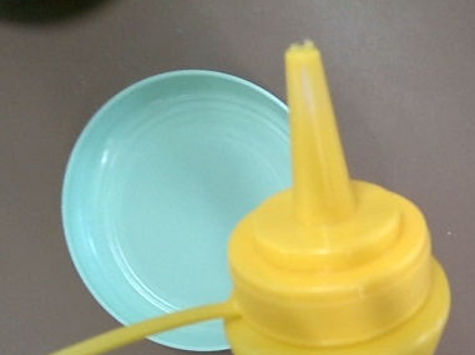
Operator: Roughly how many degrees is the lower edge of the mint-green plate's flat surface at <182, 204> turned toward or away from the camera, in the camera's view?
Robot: Toward the camera by 2°
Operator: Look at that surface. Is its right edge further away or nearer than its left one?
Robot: Nearer
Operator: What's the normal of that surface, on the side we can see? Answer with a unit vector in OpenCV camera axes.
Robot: [-0.32, -0.08, -0.94]
